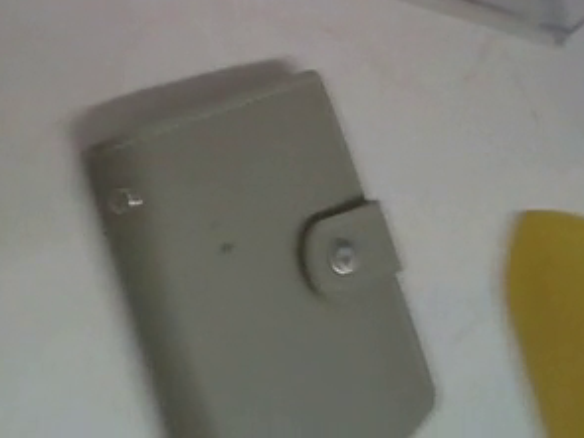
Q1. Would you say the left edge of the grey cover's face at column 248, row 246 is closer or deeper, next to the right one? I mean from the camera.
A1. closer

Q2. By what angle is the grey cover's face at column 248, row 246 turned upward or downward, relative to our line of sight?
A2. 11° up

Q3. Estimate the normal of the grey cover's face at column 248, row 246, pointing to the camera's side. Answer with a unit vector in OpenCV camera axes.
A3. x=0.50, y=-0.20, z=-0.84

